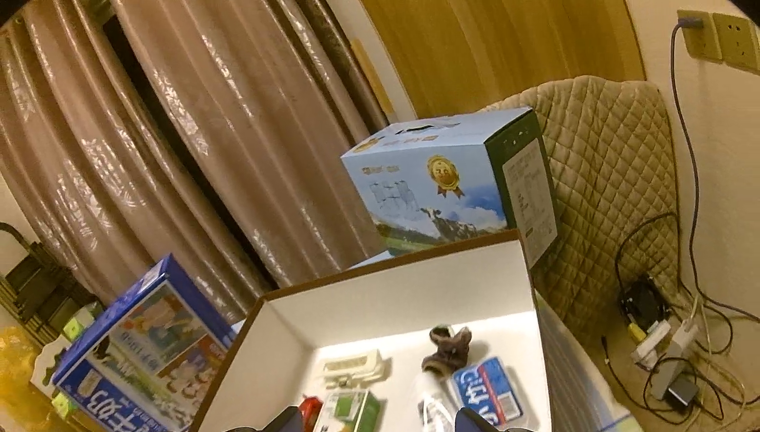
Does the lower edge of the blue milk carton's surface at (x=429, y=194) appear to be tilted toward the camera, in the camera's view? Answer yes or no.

no

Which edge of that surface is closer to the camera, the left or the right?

right

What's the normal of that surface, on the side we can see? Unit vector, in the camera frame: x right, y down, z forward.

x=-0.69, y=0.54, z=-0.49

